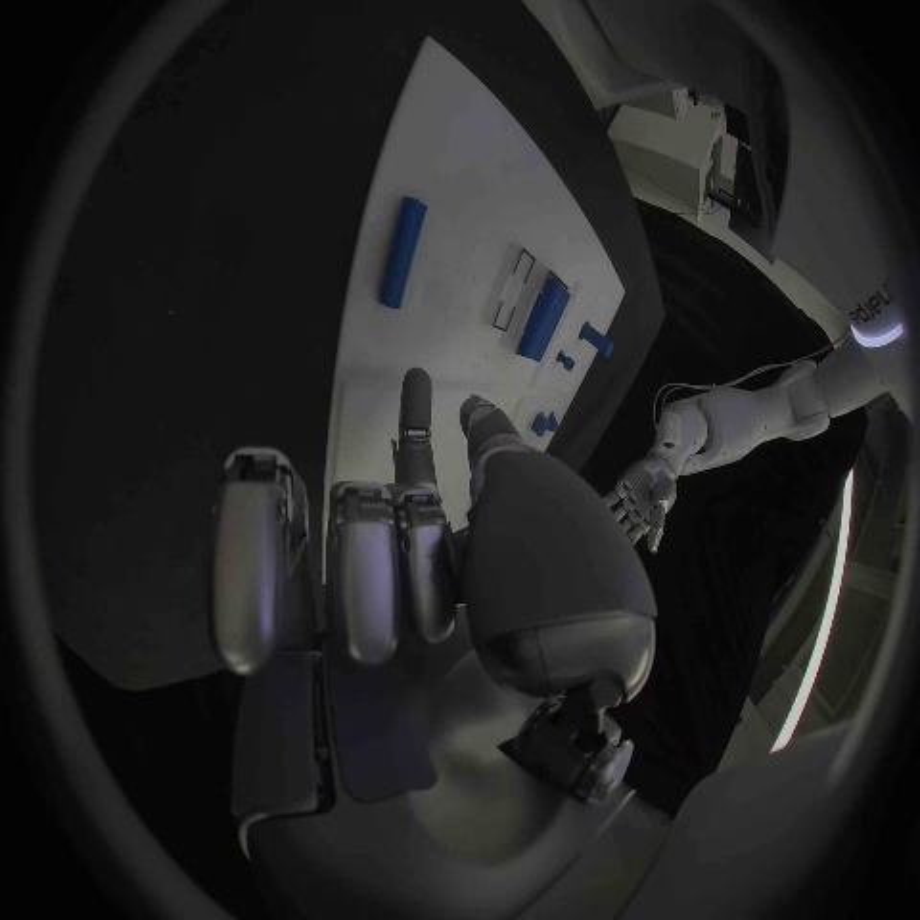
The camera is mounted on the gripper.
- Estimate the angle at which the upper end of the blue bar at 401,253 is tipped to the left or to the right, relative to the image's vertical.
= 14 deg right
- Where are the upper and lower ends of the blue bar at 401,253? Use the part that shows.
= 416,199 and 388,307
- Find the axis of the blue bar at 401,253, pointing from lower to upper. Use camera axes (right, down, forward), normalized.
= [0.36, -0.76, -0.54]
